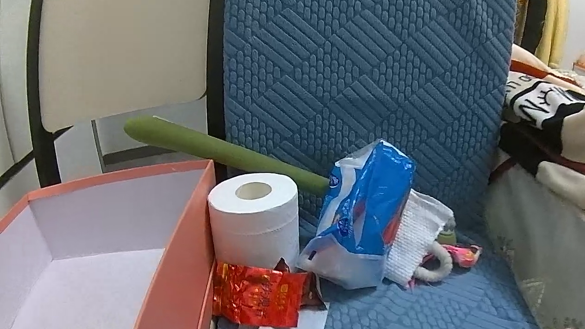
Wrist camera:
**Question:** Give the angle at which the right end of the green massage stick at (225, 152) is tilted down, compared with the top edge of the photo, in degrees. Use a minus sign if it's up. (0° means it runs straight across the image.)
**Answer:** 17

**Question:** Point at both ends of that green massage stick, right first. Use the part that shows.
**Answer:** (326, 186) and (124, 124)

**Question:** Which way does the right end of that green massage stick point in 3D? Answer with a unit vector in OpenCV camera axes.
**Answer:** [0.93, 0.35, 0.08]

